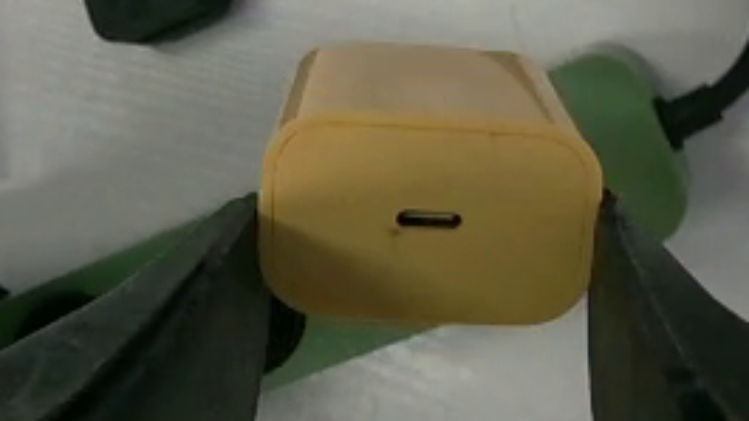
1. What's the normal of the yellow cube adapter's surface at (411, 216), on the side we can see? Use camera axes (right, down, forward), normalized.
x=-0.05, y=0.42, z=-0.91
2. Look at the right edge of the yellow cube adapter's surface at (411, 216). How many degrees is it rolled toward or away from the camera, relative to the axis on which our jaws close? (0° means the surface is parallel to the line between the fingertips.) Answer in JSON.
{"direction": "away", "degrees": 2}
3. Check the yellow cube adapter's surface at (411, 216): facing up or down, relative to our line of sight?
down
